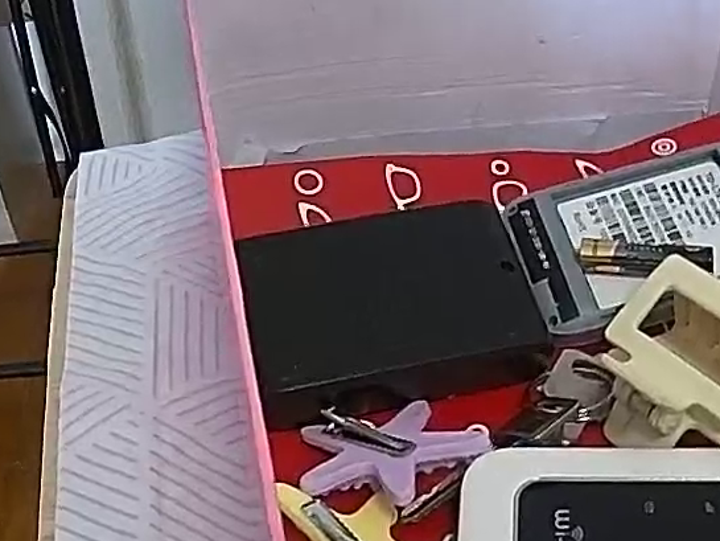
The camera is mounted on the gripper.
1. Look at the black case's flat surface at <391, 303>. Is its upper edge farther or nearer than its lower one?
farther
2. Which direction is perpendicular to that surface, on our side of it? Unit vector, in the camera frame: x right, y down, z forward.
x=0.01, y=-0.67, z=-0.74
